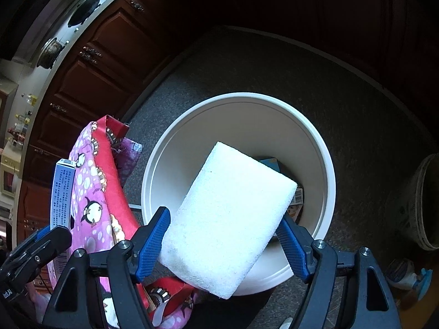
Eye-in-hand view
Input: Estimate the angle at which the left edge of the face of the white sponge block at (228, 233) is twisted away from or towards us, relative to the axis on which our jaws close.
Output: Away from us by 3 deg
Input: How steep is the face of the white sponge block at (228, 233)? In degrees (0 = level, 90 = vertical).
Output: 24 deg
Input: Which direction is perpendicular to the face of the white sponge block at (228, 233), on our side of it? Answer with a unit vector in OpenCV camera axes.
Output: [-0.05, -0.22, -0.97]
